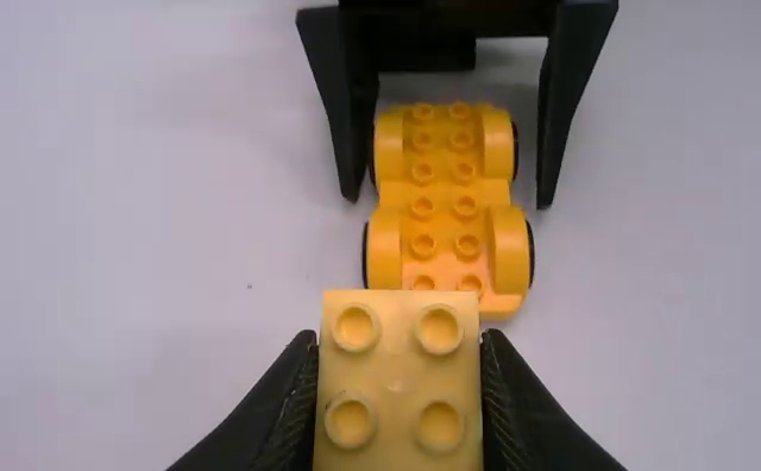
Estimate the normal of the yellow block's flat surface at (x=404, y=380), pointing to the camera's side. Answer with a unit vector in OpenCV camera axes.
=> [-0.10, -0.27, -0.96]
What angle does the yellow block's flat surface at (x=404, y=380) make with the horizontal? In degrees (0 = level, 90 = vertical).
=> 12°
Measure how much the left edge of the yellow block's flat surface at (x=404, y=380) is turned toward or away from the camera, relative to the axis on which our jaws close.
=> away from the camera by 4°
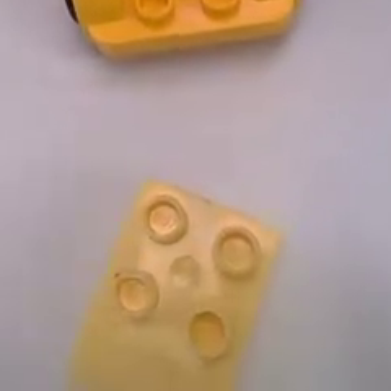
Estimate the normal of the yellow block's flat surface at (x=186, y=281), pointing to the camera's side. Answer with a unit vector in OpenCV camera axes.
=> [-0.06, -0.20, -0.98]
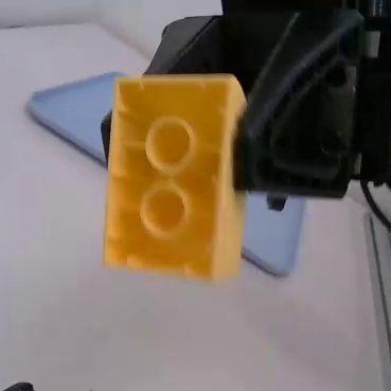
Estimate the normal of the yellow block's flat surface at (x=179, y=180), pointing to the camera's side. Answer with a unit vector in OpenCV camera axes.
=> [-0.39, -0.07, -0.92]
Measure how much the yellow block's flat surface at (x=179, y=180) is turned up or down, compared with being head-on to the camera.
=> up by 6°
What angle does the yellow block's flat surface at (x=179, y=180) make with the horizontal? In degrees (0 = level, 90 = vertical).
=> 73°
